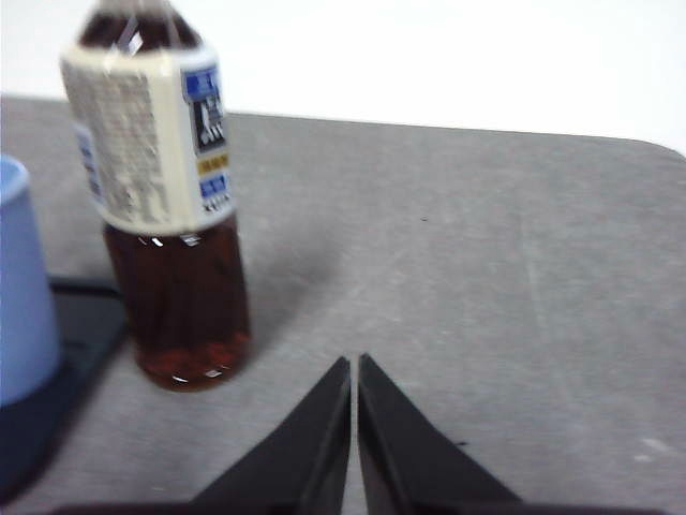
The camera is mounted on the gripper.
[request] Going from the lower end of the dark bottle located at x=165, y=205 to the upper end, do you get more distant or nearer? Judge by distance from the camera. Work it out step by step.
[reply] Ends: upper x=124, y=0; lower x=202, y=387
Axis, lower to upper (right, down, forward): x=0.02, y=-0.84, z=-0.54
Result: nearer
